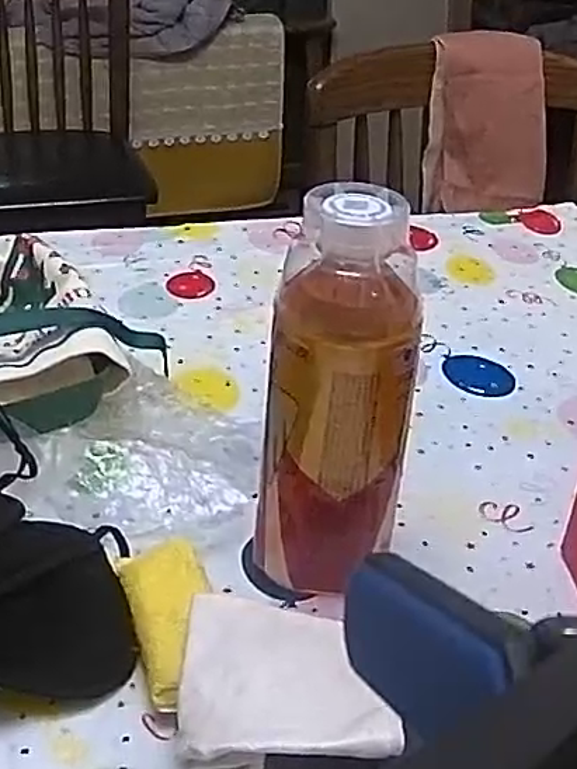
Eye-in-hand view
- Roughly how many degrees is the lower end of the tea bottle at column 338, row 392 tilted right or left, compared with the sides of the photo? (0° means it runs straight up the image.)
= left by 7 degrees
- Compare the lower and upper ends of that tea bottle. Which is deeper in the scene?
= lower
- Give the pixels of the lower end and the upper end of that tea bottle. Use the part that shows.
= column 308, row 598 and column 359, row 183
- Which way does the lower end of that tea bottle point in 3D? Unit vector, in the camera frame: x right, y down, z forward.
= (-0.09, 0.91, 0.40)
